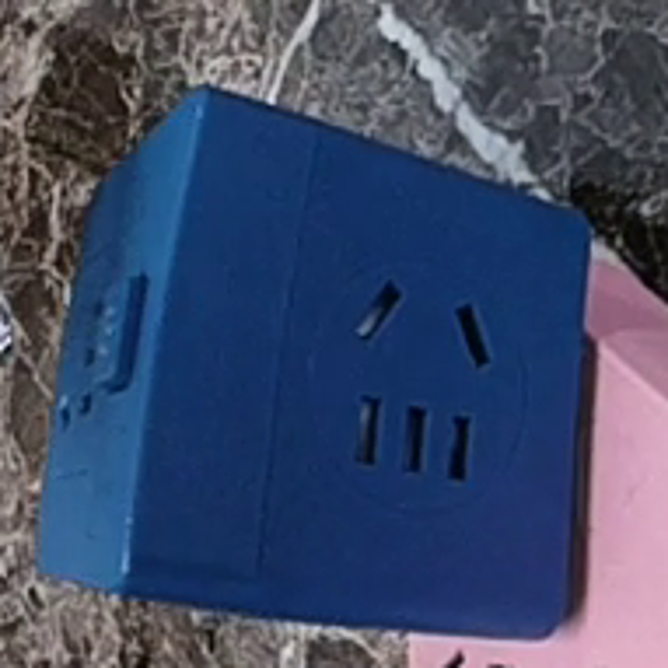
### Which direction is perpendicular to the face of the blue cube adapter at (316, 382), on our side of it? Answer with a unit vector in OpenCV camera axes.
[0.41, -0.12, -0.91]

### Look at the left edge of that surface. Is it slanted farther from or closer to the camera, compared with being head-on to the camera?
Closer to the camera.

